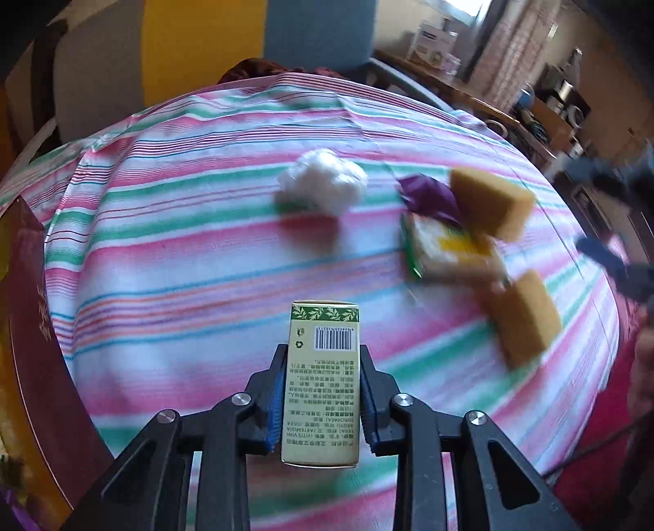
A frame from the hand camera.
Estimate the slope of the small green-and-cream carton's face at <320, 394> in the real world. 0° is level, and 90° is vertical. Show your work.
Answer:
Normal (right, down, forward): (0.05, -0.62, -0.78)
Up: (0.20, -0.53, -0.83)
Result: 10 degrees
